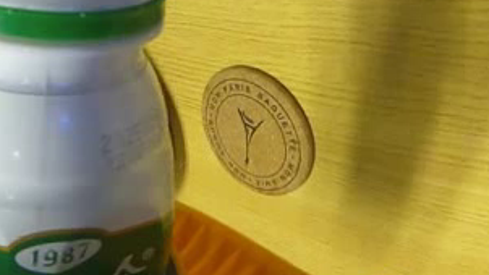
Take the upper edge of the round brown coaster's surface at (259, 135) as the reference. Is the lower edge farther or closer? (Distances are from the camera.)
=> Farther.
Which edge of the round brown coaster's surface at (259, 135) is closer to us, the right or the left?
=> Right.
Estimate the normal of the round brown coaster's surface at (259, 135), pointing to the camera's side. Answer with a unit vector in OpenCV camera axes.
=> (-0.70, 0.42, -0.58)
